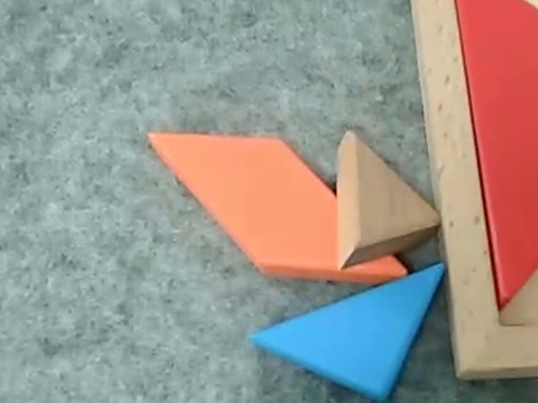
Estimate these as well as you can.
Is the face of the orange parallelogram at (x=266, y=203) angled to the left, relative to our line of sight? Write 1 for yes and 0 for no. 1
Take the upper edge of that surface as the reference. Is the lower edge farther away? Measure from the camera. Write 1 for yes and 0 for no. 0
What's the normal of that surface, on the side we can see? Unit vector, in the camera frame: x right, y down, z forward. [-0.13, -0.45, -0.88]
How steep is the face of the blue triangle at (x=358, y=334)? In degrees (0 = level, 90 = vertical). 1 degree
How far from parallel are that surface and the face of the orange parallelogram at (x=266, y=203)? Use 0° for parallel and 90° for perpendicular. 1 degree
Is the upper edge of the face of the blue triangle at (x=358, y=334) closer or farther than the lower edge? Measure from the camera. farther
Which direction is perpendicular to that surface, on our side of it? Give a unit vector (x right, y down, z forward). [-0.16, -0.45, -0.88]
